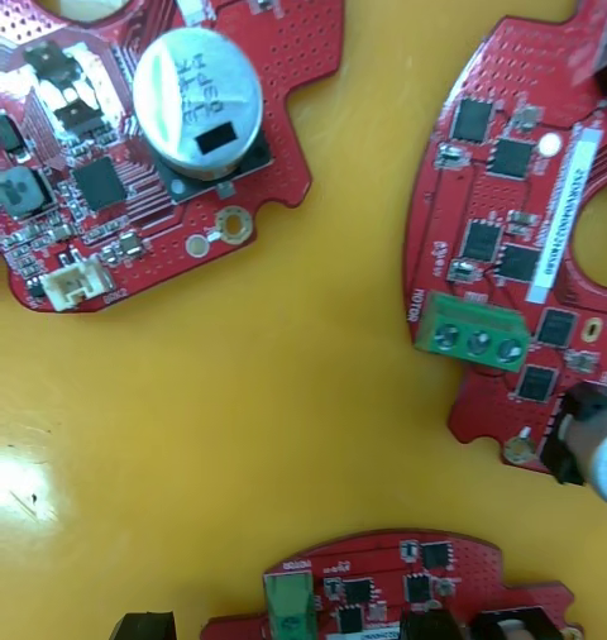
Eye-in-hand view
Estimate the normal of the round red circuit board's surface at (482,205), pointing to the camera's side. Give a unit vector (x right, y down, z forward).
[-0.10, 0.17, -0.98]

